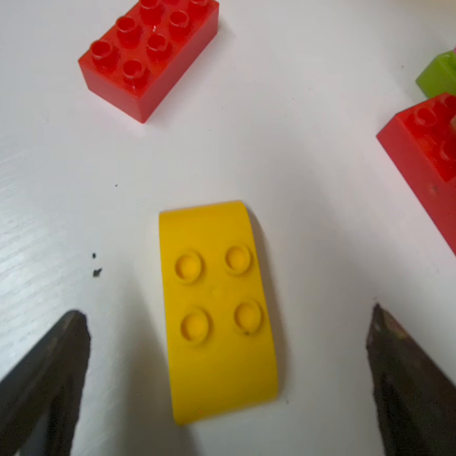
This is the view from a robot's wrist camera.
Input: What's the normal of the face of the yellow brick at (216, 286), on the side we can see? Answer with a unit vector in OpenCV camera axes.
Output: (0.11, -0.24, -0.96)
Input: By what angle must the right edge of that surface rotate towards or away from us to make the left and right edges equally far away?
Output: Turn it 5° towards us.
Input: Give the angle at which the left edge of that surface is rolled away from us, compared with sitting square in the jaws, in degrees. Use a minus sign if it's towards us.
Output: -6
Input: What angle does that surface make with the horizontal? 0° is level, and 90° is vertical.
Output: 2°.
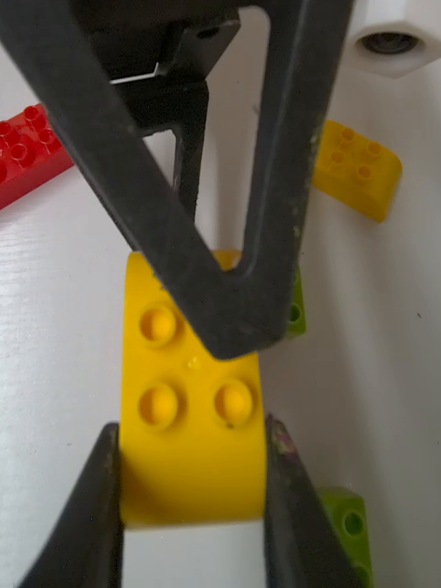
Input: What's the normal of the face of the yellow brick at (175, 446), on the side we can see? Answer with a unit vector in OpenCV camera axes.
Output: (0.11, -0.13, -0.99)
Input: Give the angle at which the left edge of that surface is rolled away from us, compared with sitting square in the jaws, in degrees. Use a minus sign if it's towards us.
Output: -3
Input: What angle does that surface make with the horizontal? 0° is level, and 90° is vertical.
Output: 5°.
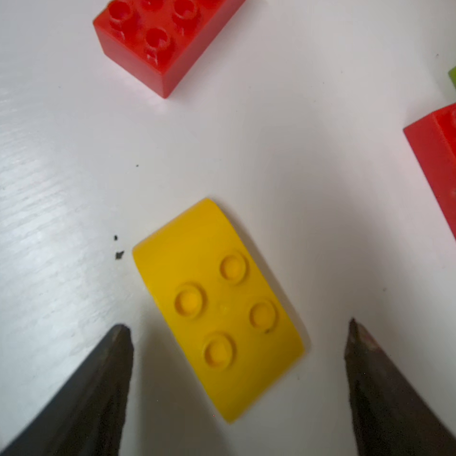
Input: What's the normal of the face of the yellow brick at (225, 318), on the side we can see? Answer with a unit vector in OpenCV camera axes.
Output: (0.14, -0.06, -0.99)
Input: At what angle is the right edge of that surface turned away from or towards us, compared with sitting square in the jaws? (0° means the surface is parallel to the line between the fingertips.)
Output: 10° away from us.
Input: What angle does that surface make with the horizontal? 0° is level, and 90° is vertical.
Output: 2°.
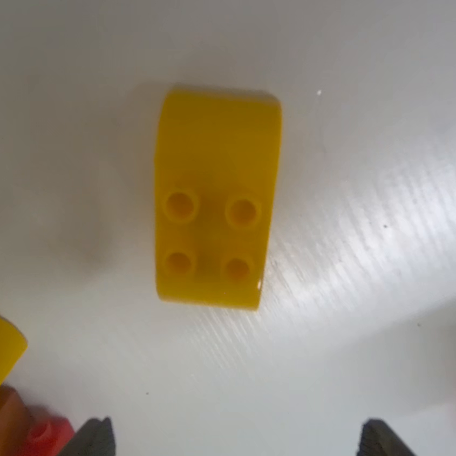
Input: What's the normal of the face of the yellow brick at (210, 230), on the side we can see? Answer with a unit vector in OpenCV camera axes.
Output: (-0.10, 0.33, -0.94)
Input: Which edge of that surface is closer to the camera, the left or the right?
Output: The right edge.
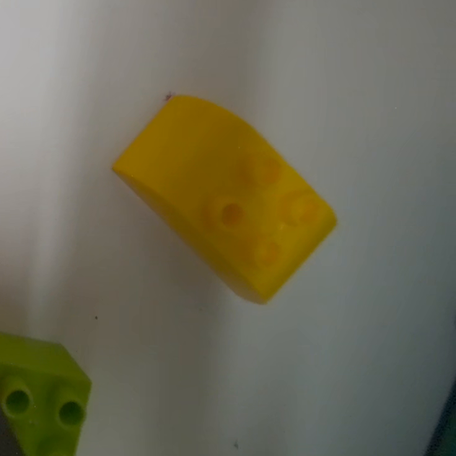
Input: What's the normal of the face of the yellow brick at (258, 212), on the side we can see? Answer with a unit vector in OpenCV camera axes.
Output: (0.65, 0.20, -0.73)
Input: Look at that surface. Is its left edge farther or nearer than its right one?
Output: Nearer.
